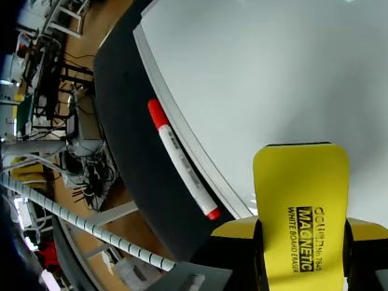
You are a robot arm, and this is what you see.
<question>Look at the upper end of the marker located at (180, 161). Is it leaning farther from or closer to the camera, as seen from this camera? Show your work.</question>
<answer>Ends: upper (151, 99); lower (217, 218)
Axis, lower to upper (right, down, forward): (-0.49, -0.82, 0.29)
Result: Farther from the camera.</answer>
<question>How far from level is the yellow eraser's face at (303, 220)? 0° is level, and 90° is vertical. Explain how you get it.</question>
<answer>Normal (right, down, forward): (-0.54, 0.02, -0.84)
Up: (-0.54, 0.04, -0.84)
Result: 1°.</answer>
